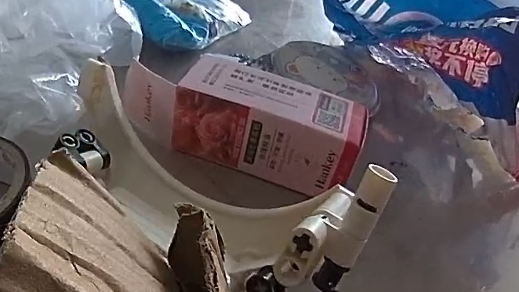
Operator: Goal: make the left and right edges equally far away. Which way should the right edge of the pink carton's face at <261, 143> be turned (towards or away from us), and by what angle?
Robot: Turn it away from us by 16 deg.
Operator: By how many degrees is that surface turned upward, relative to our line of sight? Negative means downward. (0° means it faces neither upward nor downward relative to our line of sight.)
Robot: -32
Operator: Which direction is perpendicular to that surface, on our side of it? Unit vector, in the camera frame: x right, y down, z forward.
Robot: (-0.24, 0.52, -0.82)
